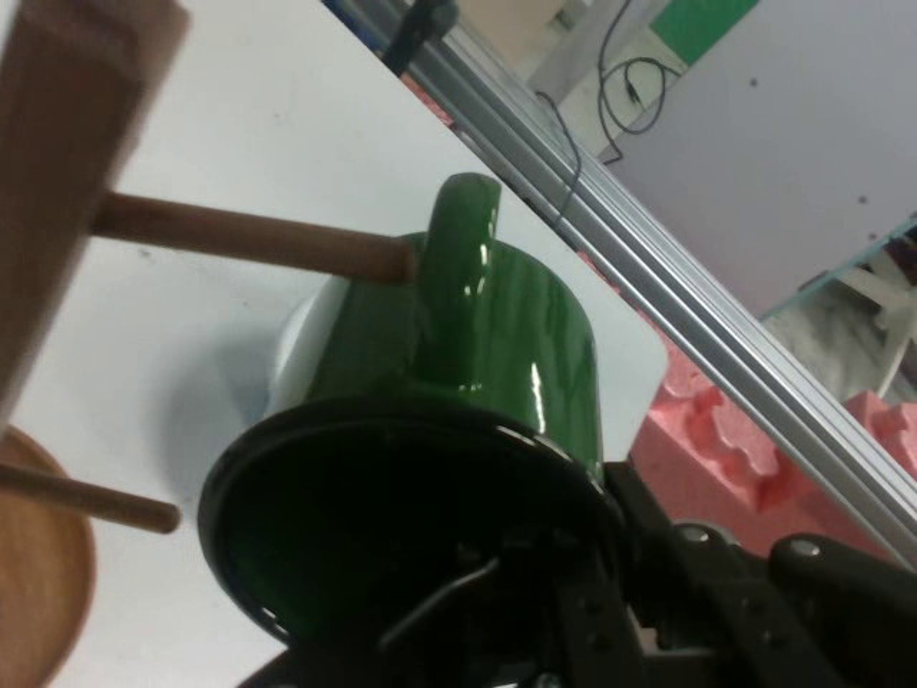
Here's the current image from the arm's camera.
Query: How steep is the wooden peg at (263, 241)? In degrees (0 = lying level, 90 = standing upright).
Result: 35 degrees
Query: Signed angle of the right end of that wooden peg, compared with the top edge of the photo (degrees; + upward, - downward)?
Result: -10
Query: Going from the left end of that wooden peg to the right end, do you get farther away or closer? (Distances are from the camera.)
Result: closer
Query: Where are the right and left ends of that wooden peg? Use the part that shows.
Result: (417, 268) and (92, 211)
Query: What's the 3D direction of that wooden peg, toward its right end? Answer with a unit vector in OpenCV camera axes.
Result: (0.98, 0.18, -0.09)
